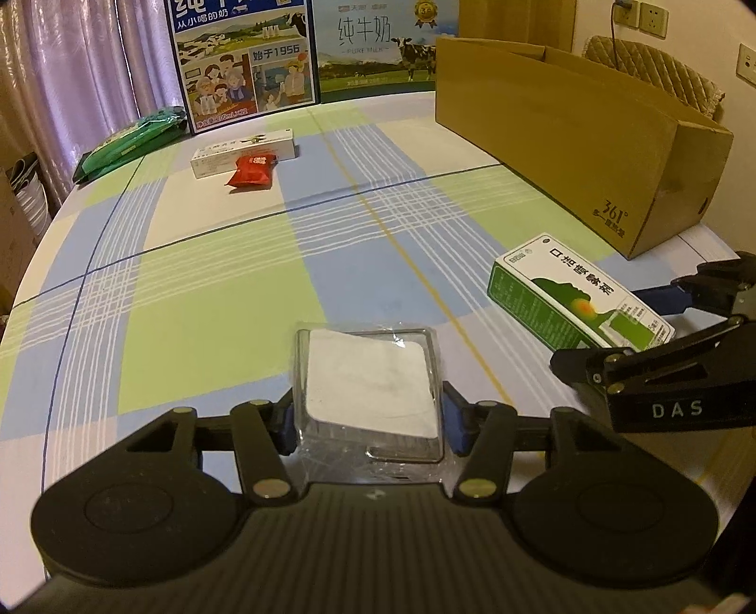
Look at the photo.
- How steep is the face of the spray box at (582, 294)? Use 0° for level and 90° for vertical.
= 4°
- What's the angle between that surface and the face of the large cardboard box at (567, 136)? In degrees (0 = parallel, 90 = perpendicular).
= 90°
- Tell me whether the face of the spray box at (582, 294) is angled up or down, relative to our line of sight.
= Up
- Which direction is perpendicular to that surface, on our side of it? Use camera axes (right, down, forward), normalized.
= (-0.08, -0.66, -0.75)
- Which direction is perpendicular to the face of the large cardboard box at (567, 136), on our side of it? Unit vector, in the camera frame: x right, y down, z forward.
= (-0.92, 0.34, -0.21)
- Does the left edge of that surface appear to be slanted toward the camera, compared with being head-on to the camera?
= No
